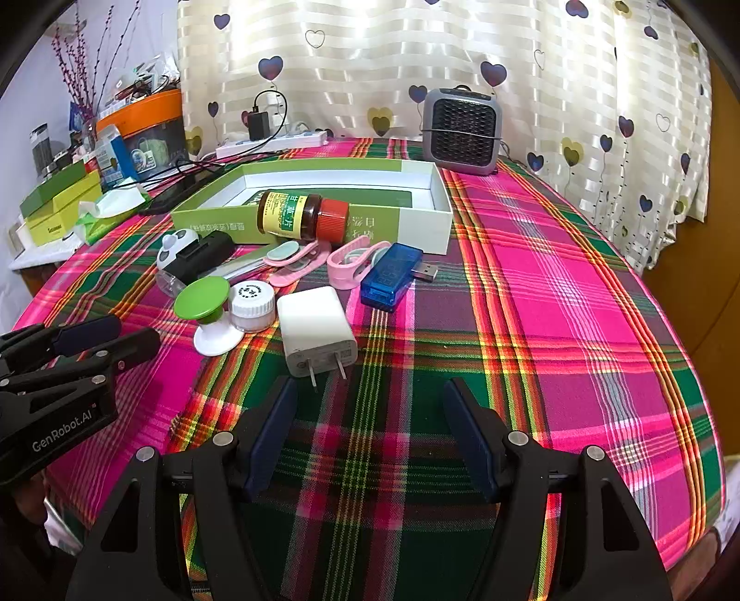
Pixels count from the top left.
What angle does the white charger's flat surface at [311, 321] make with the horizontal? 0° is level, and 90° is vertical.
2 deg
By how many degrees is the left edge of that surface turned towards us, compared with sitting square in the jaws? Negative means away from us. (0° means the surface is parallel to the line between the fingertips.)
-2
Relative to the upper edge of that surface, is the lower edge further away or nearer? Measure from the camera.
nearer
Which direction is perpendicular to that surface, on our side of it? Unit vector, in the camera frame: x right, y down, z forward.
(-0.02, -0.74, -0.67)
